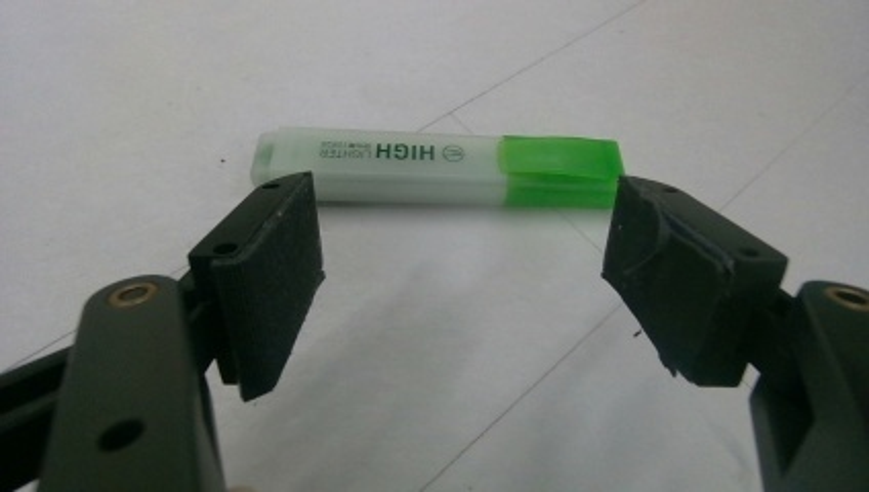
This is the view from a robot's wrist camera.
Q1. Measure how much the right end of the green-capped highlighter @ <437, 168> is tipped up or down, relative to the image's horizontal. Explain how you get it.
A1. Ends: right <621, 181>; left <252, 156>
Result: down by 4 deg

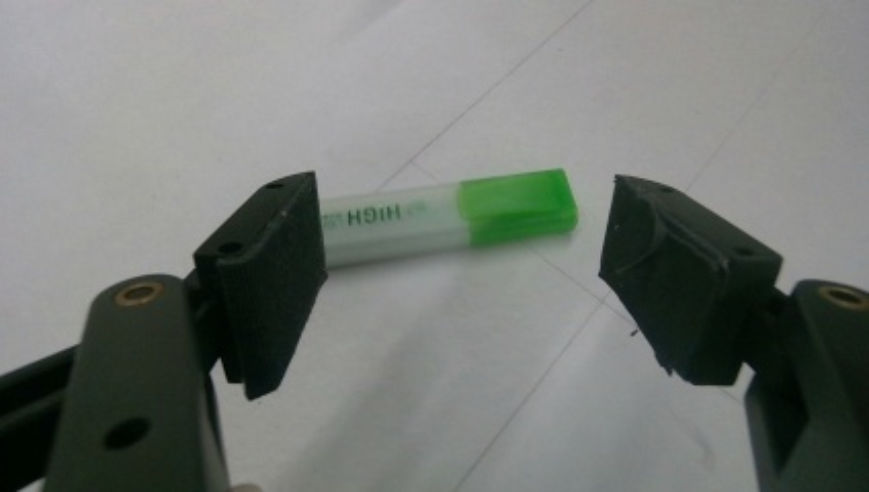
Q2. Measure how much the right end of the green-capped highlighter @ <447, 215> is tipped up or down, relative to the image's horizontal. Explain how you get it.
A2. Ends: right <575, 196>; left <322, 234>
Result: up by 9 deg

